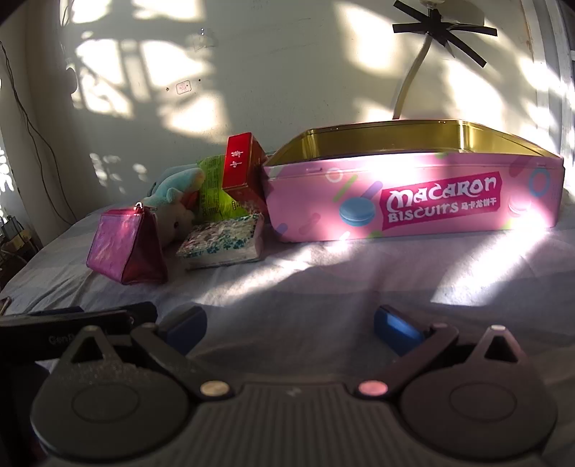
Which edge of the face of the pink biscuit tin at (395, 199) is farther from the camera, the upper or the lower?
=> Lower
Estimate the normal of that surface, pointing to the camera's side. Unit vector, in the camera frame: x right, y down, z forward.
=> x=-0.21, y=0.49, z=-0.84
